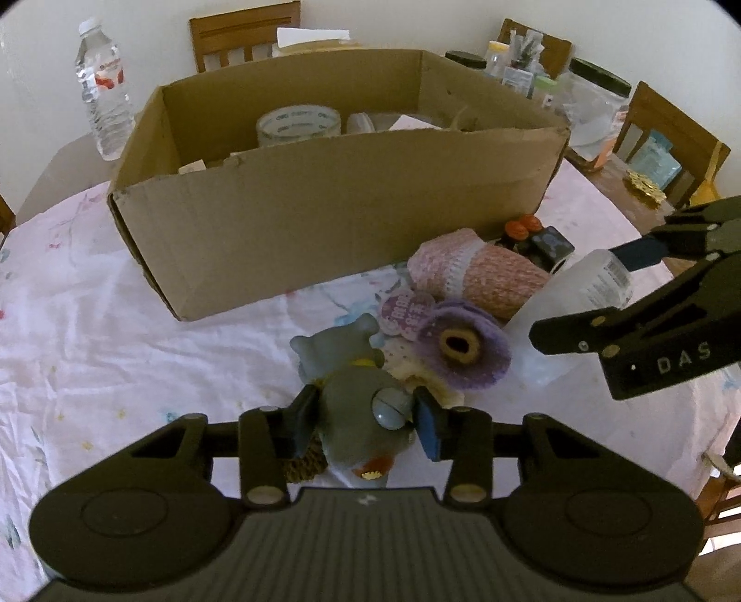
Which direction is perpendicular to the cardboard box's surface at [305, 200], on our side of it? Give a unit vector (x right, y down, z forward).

x=0.36, y=0.78, z=-0.51

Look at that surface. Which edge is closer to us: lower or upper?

the upper edge

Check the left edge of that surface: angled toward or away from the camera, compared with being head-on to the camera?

toward the camera

